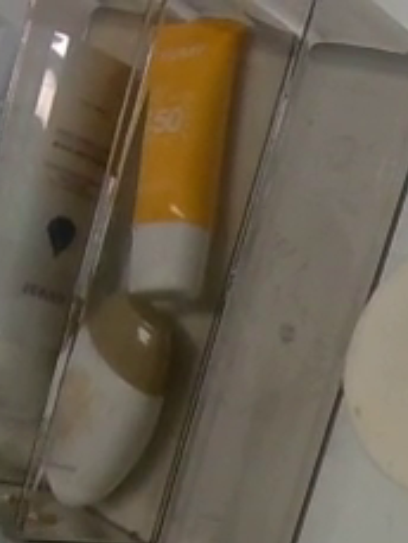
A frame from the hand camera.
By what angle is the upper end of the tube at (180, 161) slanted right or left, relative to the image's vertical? 8 degrees right
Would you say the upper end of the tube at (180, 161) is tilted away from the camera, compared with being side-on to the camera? yep
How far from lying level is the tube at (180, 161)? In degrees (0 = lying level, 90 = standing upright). 3 degrees
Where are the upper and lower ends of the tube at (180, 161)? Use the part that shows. (200, 8) and (162, 302)
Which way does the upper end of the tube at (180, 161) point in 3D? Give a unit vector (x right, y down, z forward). (0.17, -0.94, 0.30)
